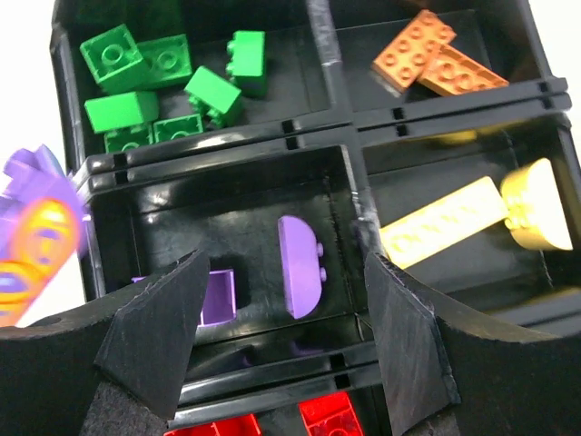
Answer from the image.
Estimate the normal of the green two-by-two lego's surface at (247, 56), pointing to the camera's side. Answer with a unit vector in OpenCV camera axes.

[0.04, -0.12, -0.99]

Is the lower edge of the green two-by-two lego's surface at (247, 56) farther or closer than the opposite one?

closer

